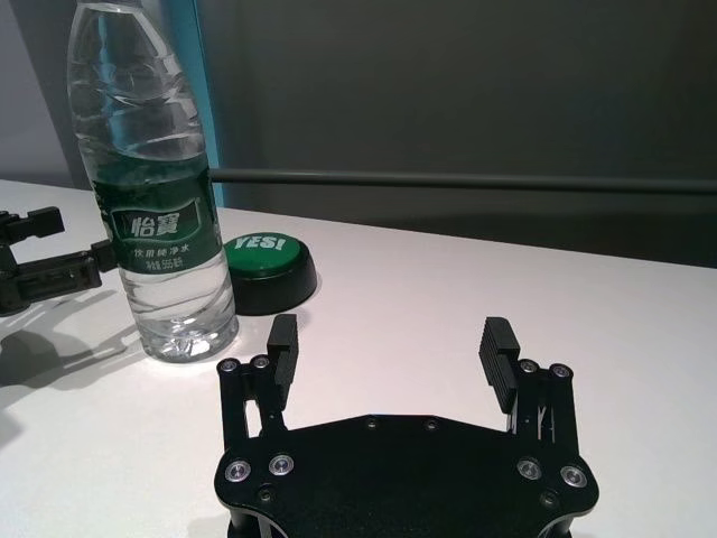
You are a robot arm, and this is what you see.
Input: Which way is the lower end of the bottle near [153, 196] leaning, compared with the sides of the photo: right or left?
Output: right
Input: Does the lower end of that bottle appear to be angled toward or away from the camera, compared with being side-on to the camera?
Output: away from the camera
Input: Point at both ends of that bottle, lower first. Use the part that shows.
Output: [192, 360] and [106, 0]
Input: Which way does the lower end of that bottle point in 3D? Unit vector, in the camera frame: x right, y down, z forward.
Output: [0.00, 0.87, 0.49]
